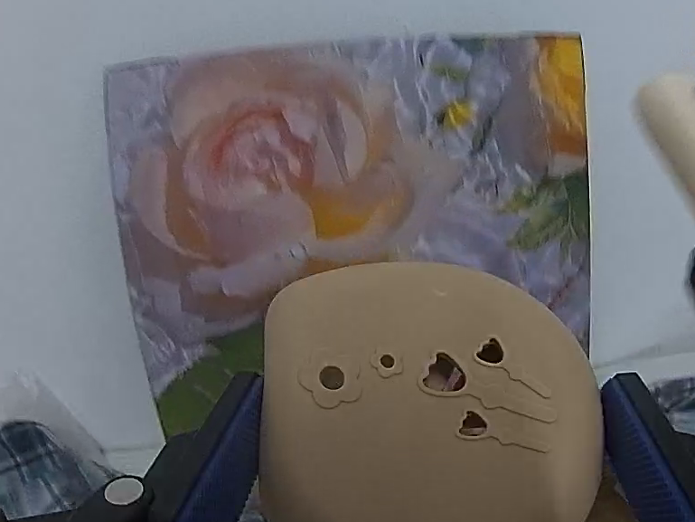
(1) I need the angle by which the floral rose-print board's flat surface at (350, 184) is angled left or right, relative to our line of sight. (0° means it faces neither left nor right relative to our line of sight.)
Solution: Right by 4 degrees
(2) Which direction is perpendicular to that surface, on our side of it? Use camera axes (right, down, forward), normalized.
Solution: [0.07, 0.21, -0.98]
